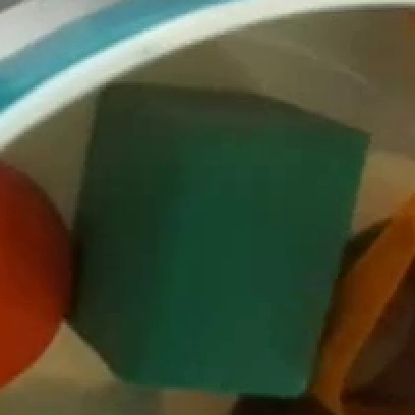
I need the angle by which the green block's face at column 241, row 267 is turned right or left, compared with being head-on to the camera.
right by 21°
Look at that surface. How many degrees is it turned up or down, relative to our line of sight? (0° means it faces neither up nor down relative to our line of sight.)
down by 16°
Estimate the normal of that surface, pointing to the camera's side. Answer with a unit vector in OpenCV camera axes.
[0.32, 0.22, -0.92]
